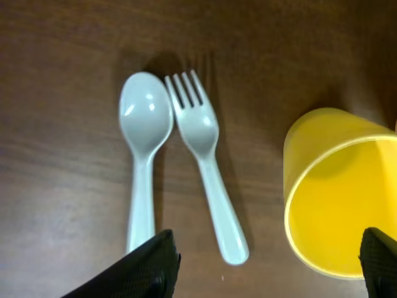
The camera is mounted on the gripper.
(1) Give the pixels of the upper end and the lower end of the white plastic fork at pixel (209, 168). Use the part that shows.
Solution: (182, 72) and (237, 265)
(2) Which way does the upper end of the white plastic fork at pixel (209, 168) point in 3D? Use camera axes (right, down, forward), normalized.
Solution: x=-0.25, y=-0.90, z=-0.35
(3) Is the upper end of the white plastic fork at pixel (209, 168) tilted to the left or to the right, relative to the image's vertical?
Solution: left
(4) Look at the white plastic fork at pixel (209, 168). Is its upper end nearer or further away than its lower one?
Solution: nearer
